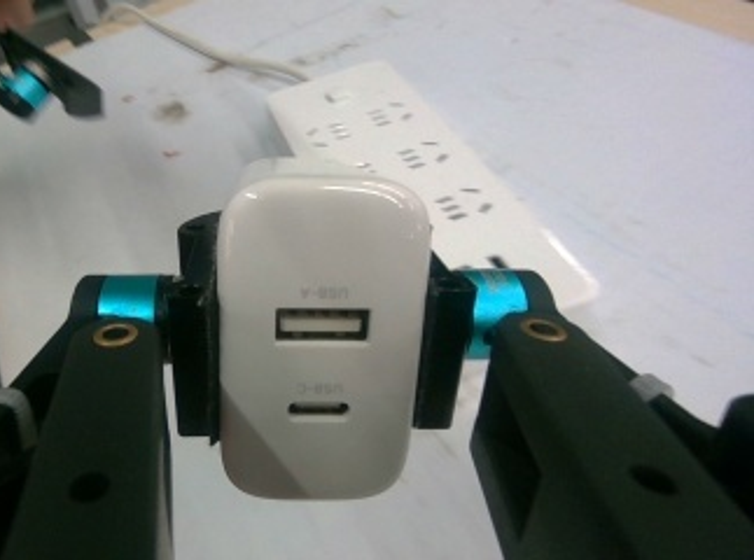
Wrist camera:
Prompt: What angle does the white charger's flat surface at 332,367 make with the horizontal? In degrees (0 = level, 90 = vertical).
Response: 53°.

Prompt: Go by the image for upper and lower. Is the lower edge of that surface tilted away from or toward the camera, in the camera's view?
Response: Away.

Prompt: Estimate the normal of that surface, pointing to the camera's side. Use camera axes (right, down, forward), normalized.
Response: (0.19, 0.24, -0.95)

